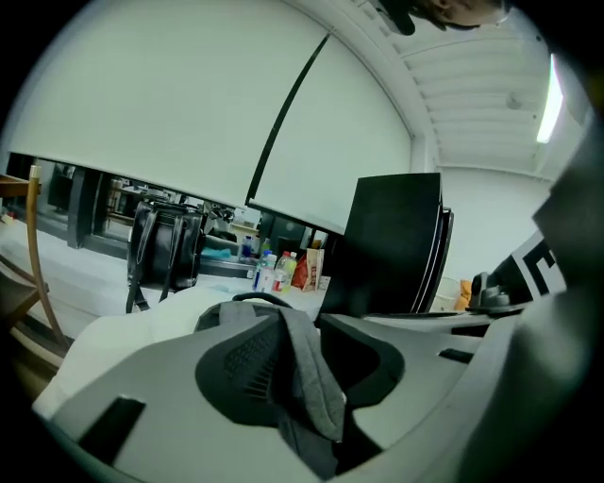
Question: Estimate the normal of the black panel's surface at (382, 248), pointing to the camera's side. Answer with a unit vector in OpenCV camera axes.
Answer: x=-0.76, y=-0.18, z=-0.62

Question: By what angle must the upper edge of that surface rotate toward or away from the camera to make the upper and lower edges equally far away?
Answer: Turn it toward the camera by 9 degrees

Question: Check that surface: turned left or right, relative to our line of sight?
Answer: Left

